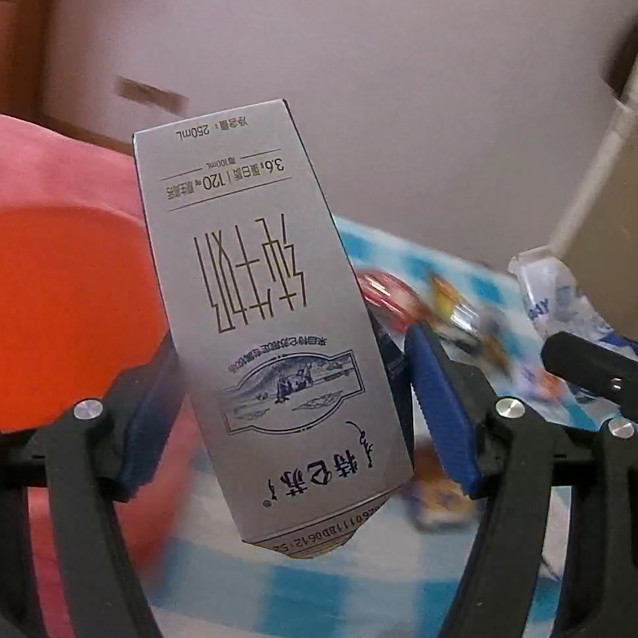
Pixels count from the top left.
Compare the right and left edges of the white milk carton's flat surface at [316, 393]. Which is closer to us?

Left

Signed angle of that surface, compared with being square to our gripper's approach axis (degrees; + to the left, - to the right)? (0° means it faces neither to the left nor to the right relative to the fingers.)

-9

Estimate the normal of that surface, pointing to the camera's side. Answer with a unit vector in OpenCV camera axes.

[0.19, -0.09, -0.98]

